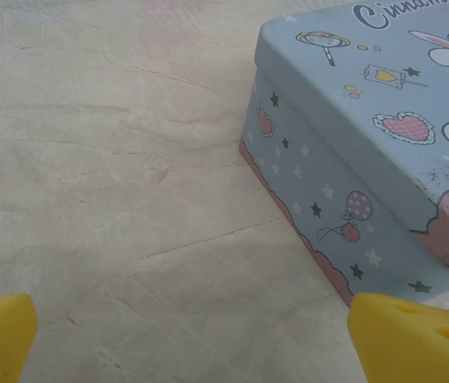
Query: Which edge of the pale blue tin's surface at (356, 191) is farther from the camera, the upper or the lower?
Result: Lower.
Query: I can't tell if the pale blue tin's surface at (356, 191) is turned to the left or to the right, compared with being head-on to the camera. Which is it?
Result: Left.
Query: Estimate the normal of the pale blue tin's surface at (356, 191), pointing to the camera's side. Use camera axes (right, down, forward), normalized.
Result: (-0.88, 0.33, -0.34)
